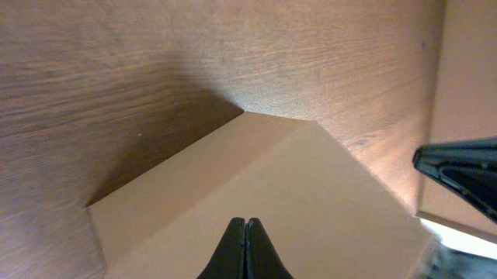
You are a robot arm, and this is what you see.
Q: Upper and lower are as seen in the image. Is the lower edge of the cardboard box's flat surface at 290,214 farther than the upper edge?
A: no
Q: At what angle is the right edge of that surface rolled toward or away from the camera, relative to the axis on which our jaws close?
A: toward the camera by 1 degree
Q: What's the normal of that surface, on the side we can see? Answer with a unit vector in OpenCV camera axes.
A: [0.00, -0.65, -0.76]
